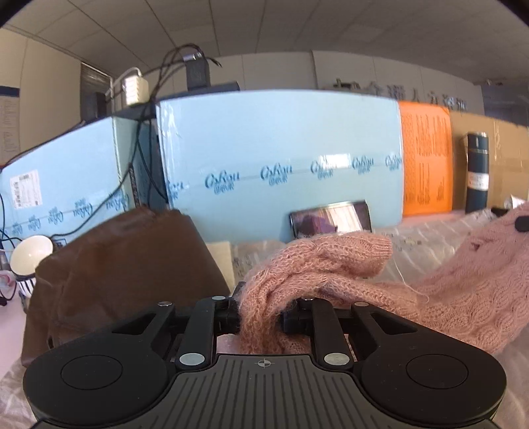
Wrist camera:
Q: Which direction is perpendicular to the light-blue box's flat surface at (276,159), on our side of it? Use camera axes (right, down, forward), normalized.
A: (0.28, 0.20, -0.94)
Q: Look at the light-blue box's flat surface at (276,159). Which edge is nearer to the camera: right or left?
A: The left edge.
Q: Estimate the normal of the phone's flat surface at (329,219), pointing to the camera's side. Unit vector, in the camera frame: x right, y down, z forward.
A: (0.21, -0.16, -0.96)
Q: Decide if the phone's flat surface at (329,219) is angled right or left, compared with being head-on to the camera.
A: Right.
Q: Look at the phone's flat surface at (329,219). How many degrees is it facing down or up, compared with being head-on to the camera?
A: 9° up.
